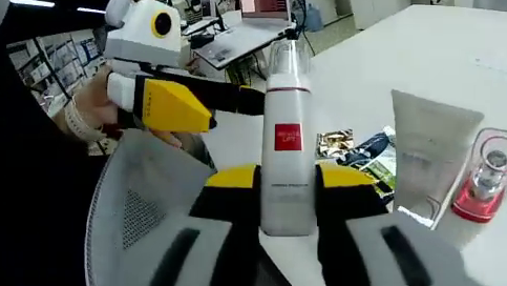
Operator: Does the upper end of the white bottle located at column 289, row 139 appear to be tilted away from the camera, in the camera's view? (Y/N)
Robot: Y
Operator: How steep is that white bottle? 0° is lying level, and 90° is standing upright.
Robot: 29°
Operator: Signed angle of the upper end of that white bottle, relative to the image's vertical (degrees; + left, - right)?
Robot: -1
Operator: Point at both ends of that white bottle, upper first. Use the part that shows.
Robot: column 291, row 41 and column 286, row 236
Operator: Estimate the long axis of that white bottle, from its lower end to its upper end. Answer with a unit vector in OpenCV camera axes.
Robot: [0.09, -0.96, 0.28]
